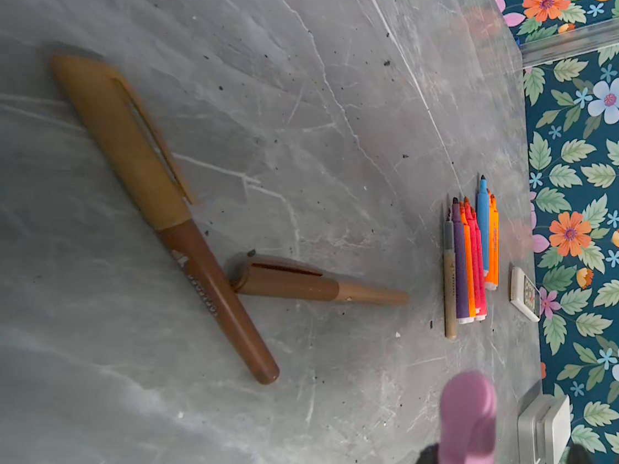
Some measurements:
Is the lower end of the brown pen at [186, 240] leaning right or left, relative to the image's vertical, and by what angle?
Right by 31°.
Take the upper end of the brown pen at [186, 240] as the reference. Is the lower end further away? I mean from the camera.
Yes.
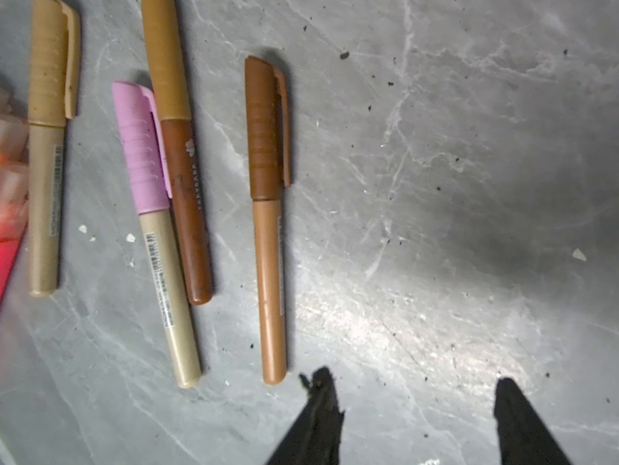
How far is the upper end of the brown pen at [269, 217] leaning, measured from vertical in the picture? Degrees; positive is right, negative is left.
-1
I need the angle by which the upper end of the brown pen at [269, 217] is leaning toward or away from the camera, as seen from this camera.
Toward by 8°.
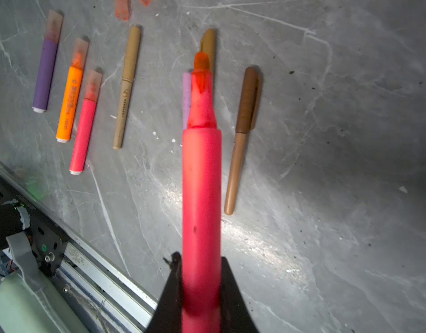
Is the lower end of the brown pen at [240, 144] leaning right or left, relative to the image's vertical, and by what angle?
Left by 11°.
